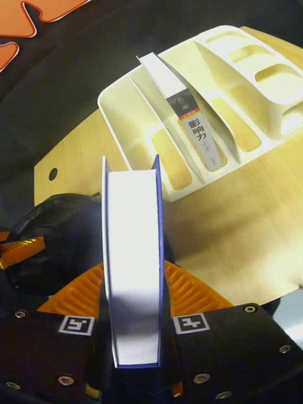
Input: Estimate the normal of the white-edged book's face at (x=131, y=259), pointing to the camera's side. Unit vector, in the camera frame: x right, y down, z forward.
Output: x=0.05, y=-0.14, z=-0.99
